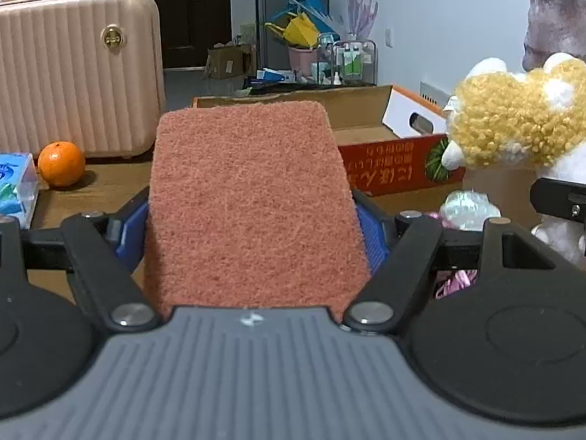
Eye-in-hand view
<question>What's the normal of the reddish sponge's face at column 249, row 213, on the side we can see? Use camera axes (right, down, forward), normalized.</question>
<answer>x=0.05, y=-0.48, z=-0.87</answer>
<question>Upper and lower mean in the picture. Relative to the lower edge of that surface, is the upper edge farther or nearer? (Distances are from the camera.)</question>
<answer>farther</answer>
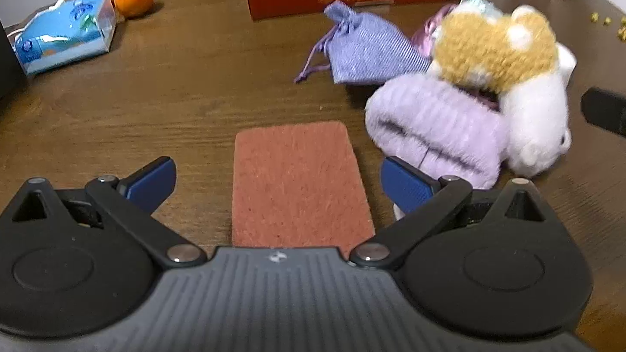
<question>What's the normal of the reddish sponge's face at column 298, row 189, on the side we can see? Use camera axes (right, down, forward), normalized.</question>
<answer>x=-0.05, y=-0.60, z=-0.80</answer>
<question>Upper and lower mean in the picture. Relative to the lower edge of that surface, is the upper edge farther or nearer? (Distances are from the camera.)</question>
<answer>farther</answer>
